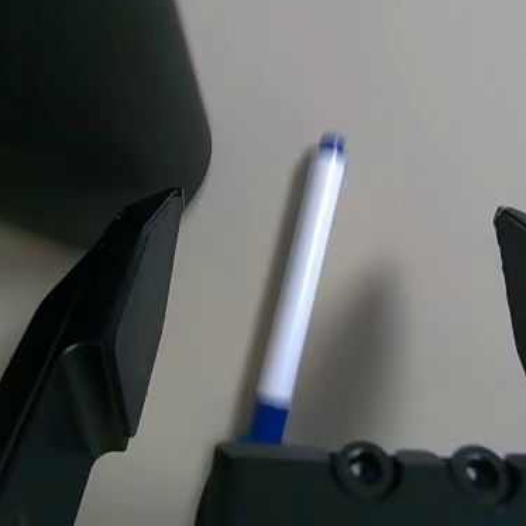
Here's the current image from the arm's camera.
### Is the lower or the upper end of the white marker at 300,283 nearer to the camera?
lower

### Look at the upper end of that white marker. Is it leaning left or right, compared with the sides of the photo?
right

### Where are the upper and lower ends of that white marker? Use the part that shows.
335,134 and 262,445

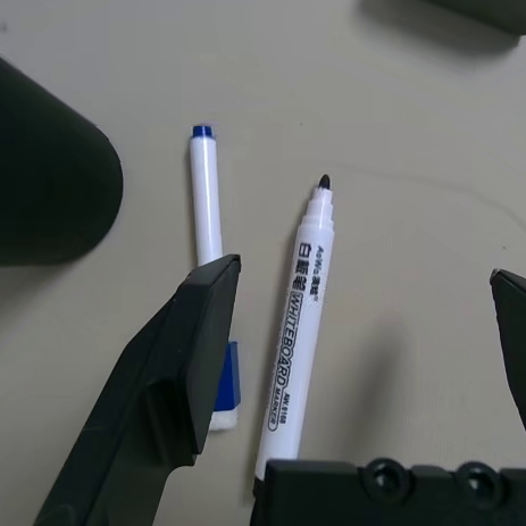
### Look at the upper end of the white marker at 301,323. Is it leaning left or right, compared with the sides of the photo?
right

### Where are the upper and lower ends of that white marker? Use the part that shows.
326,175 and 273,487

